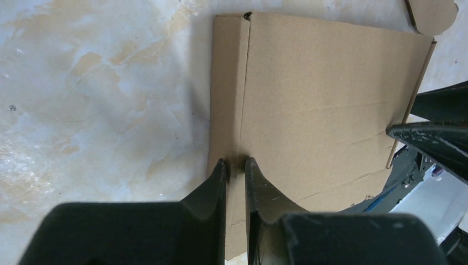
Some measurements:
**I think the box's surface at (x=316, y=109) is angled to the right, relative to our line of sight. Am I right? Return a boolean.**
True

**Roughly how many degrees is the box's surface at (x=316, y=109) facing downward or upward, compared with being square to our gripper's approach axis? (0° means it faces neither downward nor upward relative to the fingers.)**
Up by 26 degrees.

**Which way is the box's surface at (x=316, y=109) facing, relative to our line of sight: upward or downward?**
Down.

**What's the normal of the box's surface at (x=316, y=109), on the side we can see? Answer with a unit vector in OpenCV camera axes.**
[0.47, 0.35, -0.81]

